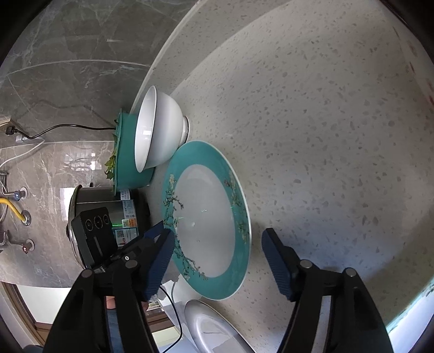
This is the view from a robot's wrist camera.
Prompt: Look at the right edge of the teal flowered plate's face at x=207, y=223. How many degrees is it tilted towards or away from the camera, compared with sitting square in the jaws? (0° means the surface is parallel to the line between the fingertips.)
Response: Towards by 50 deg

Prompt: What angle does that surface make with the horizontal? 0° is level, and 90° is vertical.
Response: 0 deg

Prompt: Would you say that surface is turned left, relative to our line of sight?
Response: Yes

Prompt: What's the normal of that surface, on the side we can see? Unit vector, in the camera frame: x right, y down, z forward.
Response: [-0.77, -0.03, -0.64]

